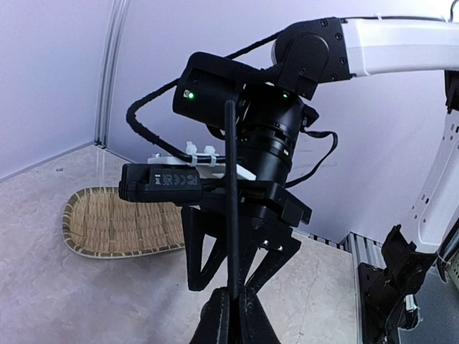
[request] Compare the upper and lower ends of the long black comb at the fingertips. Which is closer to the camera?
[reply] lower
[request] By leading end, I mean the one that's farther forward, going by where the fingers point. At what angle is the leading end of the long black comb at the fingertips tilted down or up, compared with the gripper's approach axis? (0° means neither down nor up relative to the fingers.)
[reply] 49 degrees up
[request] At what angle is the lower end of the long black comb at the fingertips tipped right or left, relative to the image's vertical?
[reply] 1 degree right
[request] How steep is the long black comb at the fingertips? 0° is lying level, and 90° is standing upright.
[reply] 47 degrees
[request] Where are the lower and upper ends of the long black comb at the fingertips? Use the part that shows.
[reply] (x=234, y=300) and (x=231, y=100)
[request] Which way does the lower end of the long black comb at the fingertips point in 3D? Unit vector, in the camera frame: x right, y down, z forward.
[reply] (0.01, 0.97, -0.25)
